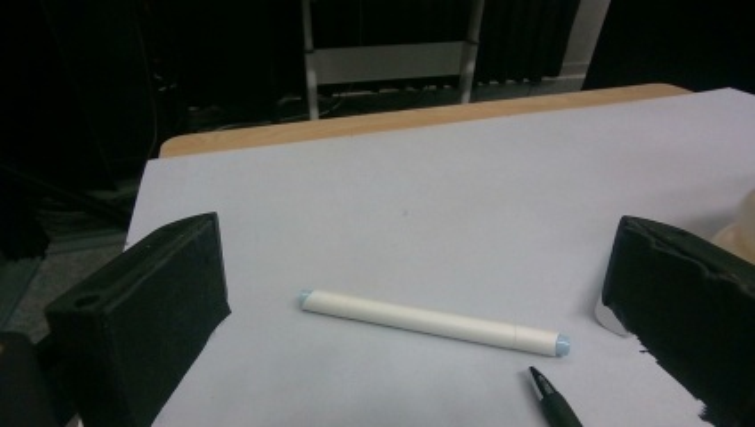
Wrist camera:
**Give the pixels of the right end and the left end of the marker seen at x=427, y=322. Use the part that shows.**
x=569, y=346 and x=299, y=299

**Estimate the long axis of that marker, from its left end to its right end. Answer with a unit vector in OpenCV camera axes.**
[0.98, 0.13, -0.16]

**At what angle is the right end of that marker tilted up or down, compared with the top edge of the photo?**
10 degrees down

